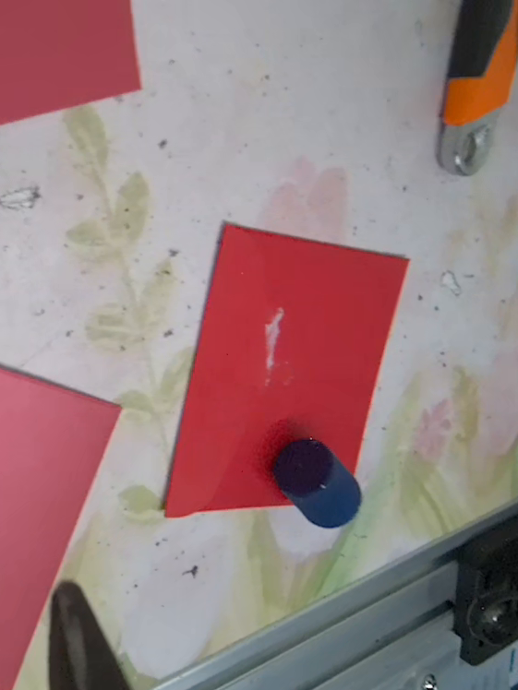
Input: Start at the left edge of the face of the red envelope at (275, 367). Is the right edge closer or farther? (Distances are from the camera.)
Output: farther
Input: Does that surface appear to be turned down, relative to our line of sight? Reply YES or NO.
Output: YES
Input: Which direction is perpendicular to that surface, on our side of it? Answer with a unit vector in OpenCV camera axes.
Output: [0.72, 0.27, -0.64]
